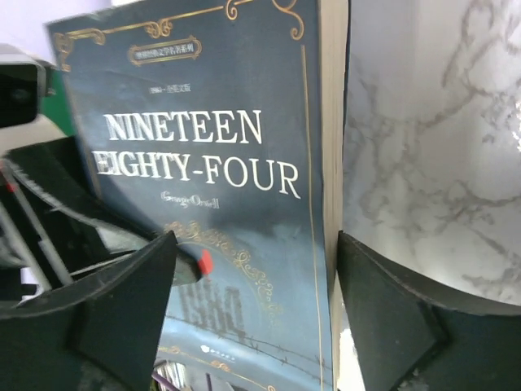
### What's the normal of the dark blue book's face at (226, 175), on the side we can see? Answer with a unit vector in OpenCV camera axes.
[-0.46, 0.35, -0.81]

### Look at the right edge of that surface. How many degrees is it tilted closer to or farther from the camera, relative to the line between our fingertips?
28° closer.

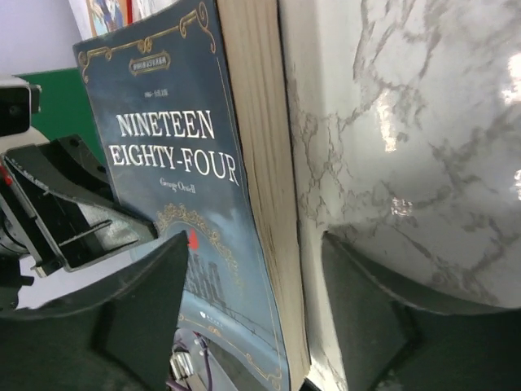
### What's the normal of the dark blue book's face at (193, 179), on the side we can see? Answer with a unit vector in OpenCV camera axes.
[-0.64, 0.36, -0.68]

